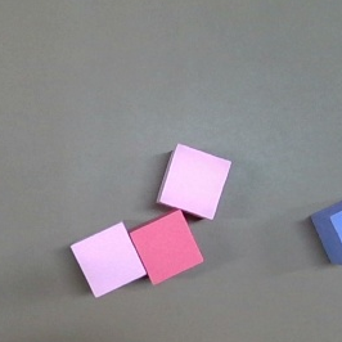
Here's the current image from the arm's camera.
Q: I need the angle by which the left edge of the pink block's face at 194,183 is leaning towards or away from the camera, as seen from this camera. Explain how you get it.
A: Normal (right, down, forward): x=0.05, y=-0.06, z=-1.00
Result: 6° towards
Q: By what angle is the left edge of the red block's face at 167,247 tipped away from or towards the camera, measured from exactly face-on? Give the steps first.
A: Normal (right, down, forward): x=0.09, y=-0.08, z=-0.99
Result: 5° towards
